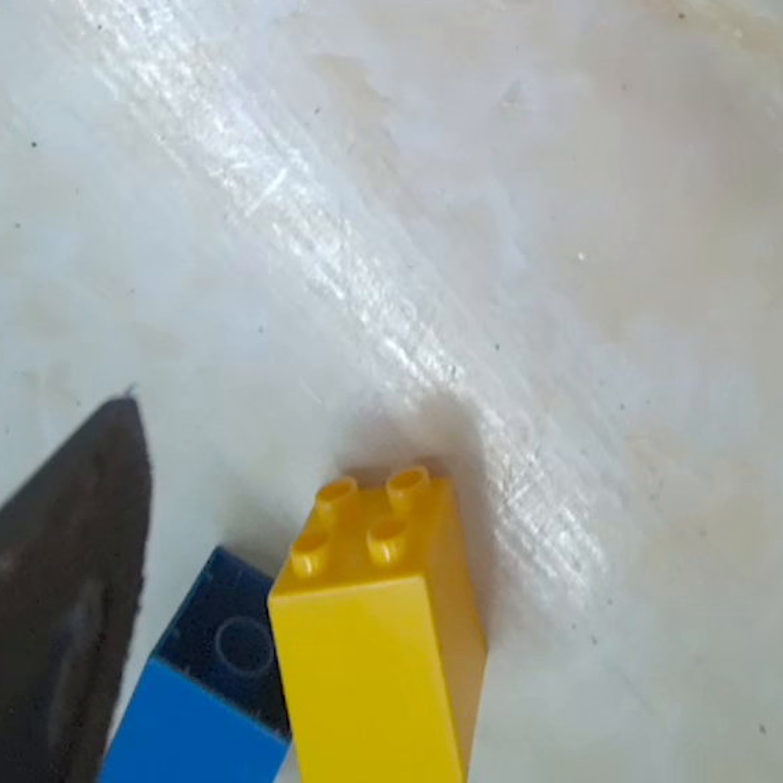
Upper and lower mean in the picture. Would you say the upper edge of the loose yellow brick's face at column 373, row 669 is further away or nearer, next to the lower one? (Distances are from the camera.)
nearer
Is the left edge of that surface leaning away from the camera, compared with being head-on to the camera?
yes
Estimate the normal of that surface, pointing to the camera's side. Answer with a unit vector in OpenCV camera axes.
x=-0.21, y=0.43, z=-0.88
